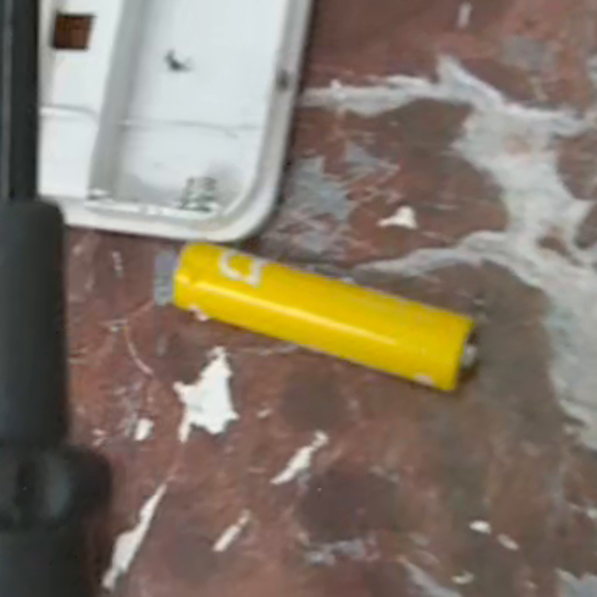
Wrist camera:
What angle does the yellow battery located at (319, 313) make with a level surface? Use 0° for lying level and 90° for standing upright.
0 degrees.

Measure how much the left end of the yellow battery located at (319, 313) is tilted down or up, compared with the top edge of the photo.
17 degrees up.

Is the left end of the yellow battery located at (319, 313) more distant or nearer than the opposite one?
More distant.

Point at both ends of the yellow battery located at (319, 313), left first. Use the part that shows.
(175, 267) and (472, 361)

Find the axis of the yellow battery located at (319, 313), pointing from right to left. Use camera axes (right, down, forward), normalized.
x=-0.93, y=-0.28, z=0.23

